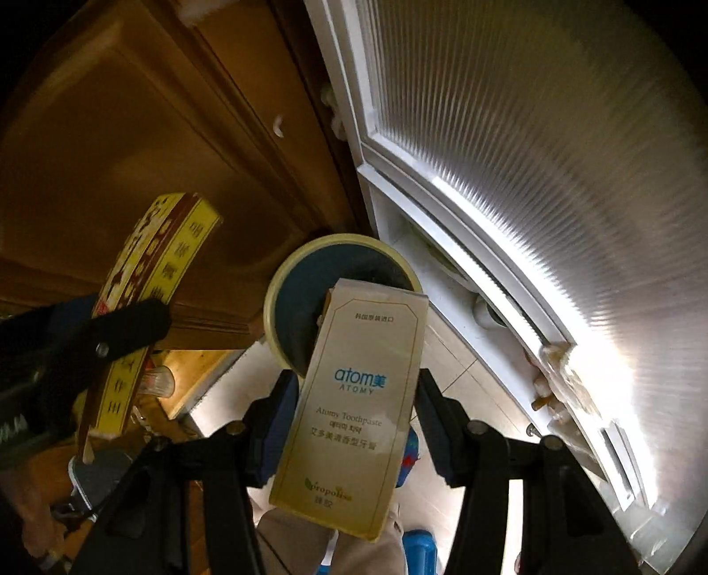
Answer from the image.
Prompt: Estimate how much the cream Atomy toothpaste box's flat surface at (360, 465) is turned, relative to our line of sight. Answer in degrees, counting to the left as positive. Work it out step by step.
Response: Normal (right, down, forward): [-0.19, -0.61, -0.77]
Result: 9

